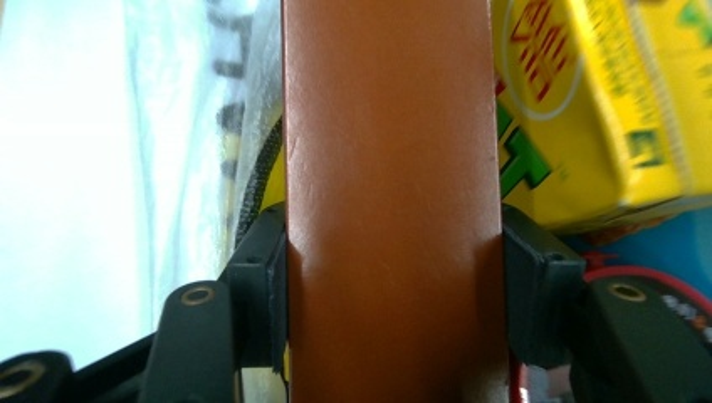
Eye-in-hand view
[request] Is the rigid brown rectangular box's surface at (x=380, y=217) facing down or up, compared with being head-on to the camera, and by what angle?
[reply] down by 2°
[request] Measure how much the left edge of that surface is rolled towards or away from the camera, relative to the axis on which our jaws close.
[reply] 0°
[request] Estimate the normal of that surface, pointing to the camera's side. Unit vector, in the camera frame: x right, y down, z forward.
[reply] (0.01, 0.00, -1.00)
